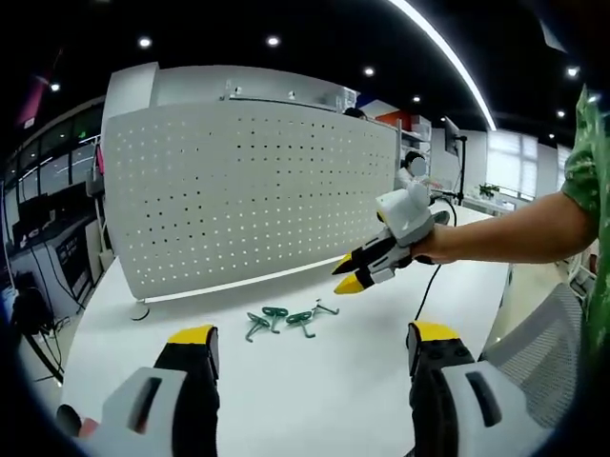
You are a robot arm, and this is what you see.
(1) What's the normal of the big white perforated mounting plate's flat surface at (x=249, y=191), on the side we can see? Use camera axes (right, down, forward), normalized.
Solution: (0.49, 0.28, -0.83)
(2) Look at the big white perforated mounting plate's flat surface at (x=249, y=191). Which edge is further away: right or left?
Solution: right
